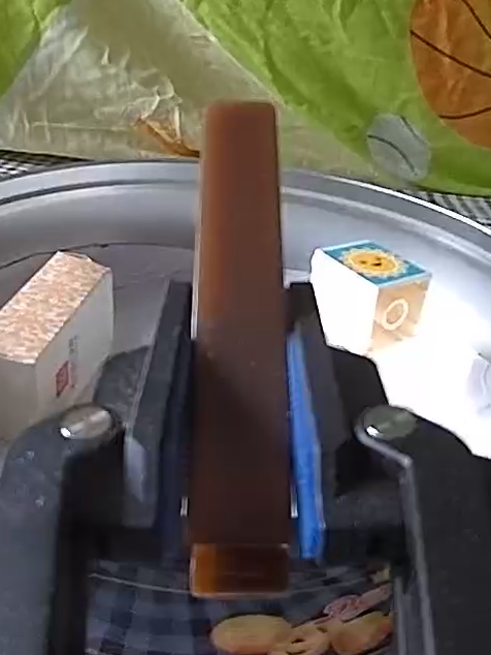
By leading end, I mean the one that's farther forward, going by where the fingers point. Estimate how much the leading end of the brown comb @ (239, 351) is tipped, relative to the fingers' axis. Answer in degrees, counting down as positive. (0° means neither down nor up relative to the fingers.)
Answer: -35
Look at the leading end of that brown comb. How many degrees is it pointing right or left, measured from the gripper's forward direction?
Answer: 1 deg right.
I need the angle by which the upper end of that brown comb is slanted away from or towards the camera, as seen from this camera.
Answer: 24 deg away.
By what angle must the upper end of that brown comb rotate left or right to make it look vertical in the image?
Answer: Turn it 1 deg left.
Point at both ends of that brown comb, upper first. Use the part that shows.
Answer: (242, 102) and (235, 598)
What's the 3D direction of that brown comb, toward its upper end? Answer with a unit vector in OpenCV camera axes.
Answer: (0.01, -0.92, 0.38)
